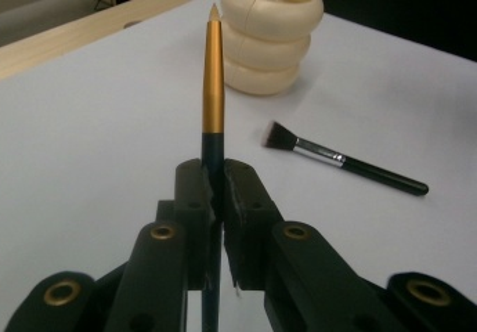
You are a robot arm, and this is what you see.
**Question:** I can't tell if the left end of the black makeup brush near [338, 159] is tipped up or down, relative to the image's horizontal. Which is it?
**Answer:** Up

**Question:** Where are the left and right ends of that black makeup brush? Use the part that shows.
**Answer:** [265, 133] and [427, 192]

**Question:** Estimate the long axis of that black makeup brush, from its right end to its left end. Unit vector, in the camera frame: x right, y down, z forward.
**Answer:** x=-0.93, y=-0.37, z=0.01

